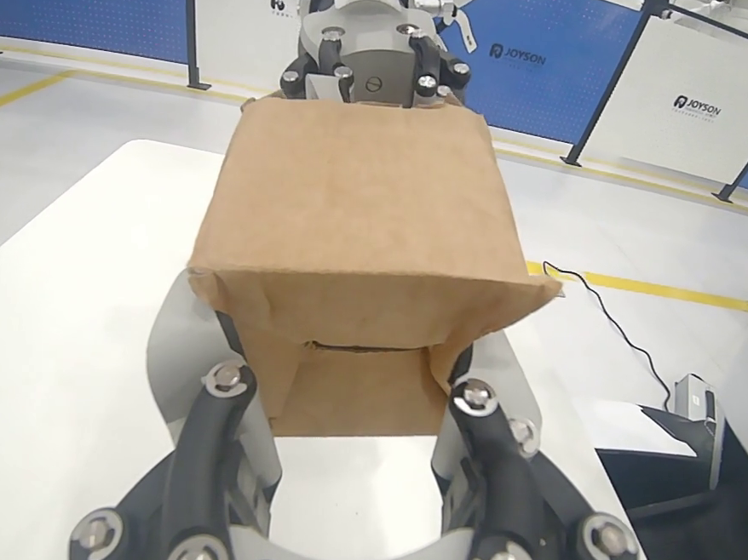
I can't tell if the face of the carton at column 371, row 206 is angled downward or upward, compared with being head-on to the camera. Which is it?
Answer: up
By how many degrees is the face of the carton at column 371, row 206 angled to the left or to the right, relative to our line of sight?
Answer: right by 6 degrees
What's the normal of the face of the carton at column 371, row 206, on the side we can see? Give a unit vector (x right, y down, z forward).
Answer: [0.08, -0.58, -0.81]
